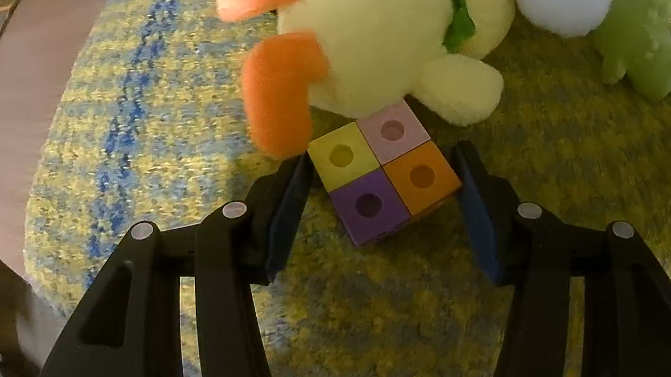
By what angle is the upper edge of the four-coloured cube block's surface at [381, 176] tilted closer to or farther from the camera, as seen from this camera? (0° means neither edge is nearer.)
15° farther from the camera
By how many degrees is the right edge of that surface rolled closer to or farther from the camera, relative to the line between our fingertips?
3° closer to the camera
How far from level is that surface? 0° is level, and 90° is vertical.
2°
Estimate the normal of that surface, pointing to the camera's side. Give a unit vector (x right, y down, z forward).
(-0.17, -0.23, -0.96)
